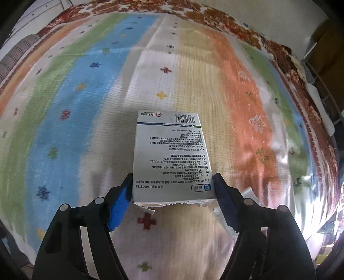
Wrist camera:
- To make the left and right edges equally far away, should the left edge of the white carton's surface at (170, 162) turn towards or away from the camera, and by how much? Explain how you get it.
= Normal (right, down, forward): [0.18, -0.55, -0.82]
Result: turn it 10° away from the camera
